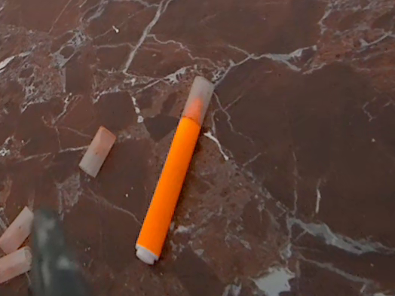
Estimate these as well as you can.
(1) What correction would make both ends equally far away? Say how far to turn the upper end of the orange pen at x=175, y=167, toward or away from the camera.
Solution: Turn it toward the camera by 20°
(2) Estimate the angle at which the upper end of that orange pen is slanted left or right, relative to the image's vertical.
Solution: Right by 18°
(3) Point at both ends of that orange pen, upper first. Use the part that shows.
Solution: x=204, y=78 and x=144, y=262
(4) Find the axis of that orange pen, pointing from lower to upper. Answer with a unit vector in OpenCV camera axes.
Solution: x=0.33, y=-0.87, z=0.37
